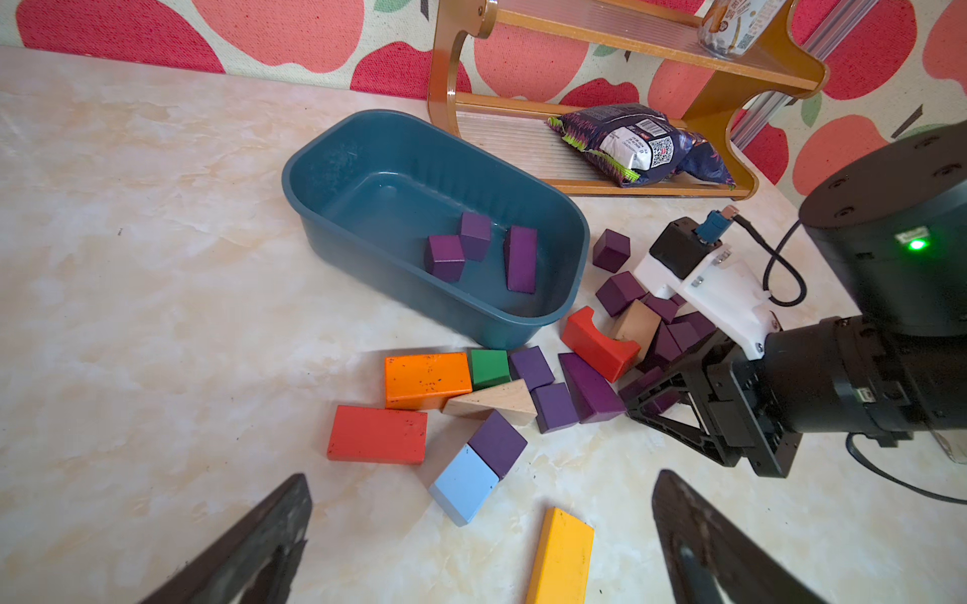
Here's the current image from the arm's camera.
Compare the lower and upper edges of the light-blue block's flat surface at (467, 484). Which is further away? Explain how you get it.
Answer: Normal (right, down, forward): (0.26, -0.56, -0.79)
Result: Upper.
